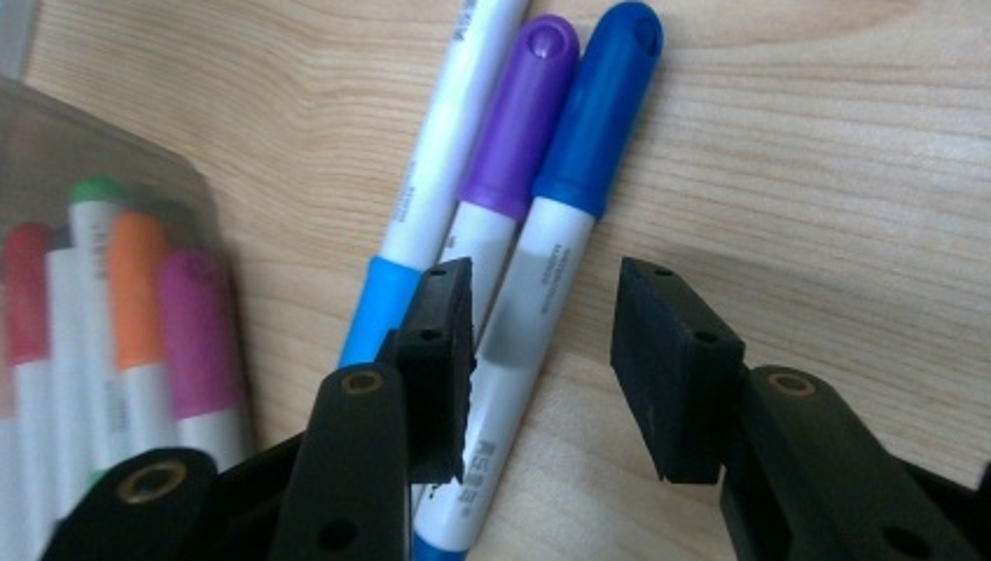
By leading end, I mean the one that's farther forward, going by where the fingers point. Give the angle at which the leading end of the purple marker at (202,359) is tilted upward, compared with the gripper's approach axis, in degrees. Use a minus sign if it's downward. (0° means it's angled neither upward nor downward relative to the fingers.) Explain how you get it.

Ends: upper (188,250); lower (217,470)
Axis, lower to upper (right, down, forward): [-0.22, -0.96, 0.16]
Fingers: [-0.01, -0.31, 0.95]
Result: 62

